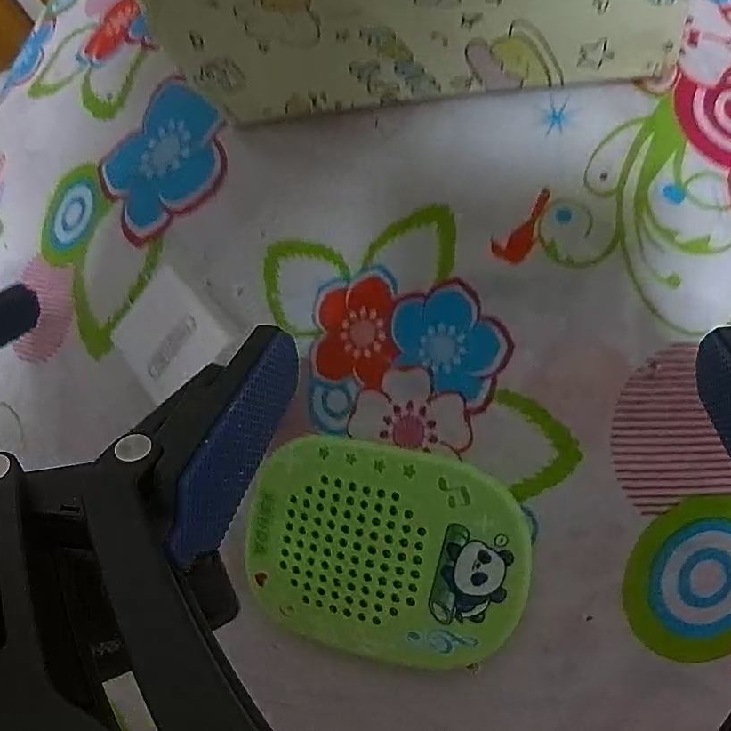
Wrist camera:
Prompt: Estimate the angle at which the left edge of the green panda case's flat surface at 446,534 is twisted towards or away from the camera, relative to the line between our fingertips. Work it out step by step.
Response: Normal (right, down, forward): (-0.33, -0.20, -0.92)
Line between the fingertips: (0.97, 0.04, -0.23)
Result: away from the camera by 7°

